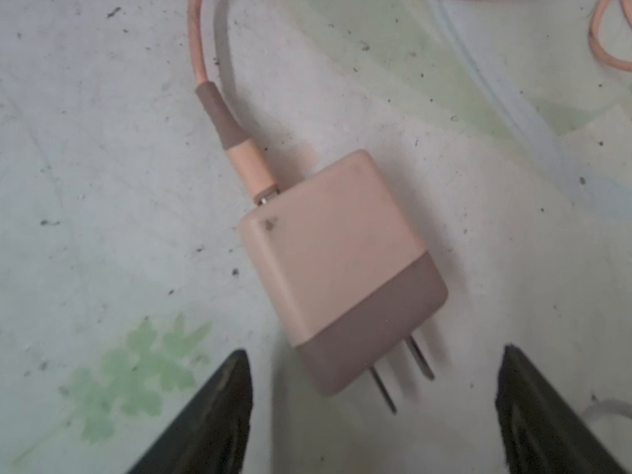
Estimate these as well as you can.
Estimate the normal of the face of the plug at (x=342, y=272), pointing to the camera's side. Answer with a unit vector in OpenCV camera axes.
x=0.14, y=-0.04, z=-0.99
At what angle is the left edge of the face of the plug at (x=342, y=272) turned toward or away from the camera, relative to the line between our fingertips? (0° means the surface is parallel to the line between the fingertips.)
Toward by 16°
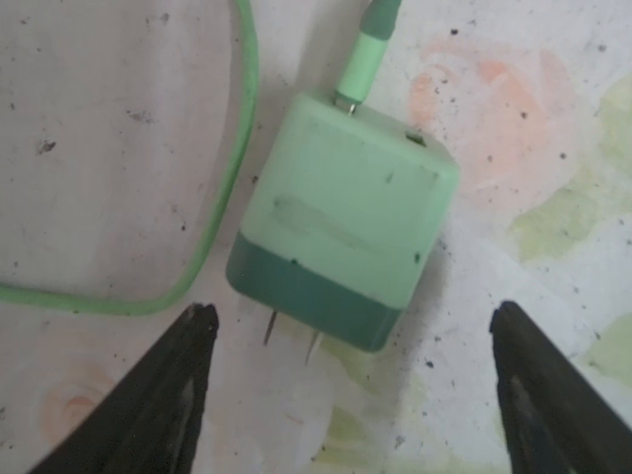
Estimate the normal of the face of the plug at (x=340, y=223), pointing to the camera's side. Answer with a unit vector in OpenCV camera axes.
x=-0.15, y=0.41, z=-0.90
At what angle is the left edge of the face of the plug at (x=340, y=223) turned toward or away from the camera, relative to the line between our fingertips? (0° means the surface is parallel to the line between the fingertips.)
Away by 4°
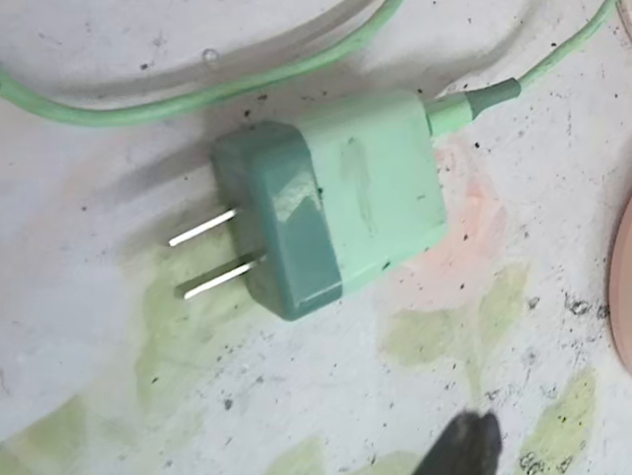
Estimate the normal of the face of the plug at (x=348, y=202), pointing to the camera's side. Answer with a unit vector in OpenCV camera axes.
x=0.41, y=0.20, z=-0.89
